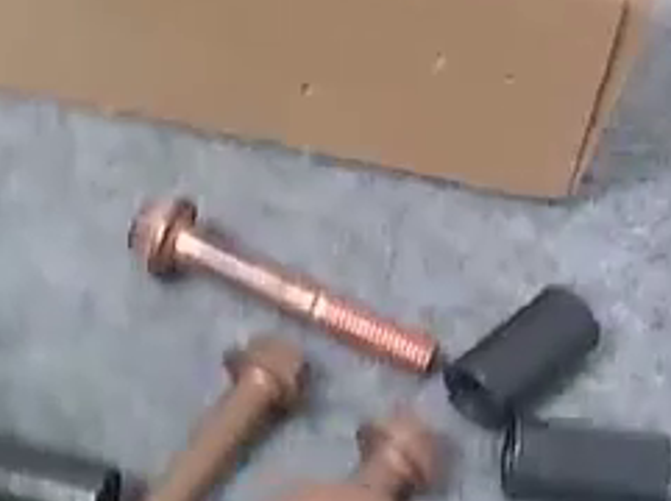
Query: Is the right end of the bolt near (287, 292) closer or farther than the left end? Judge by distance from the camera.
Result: Closer
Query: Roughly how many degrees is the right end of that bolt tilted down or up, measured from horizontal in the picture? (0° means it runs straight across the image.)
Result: 25° down
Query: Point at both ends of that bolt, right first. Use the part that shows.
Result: (435, 361) and (133, 220)
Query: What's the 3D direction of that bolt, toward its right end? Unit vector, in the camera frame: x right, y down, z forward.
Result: x=0.90, y=0.41, z=-0.15
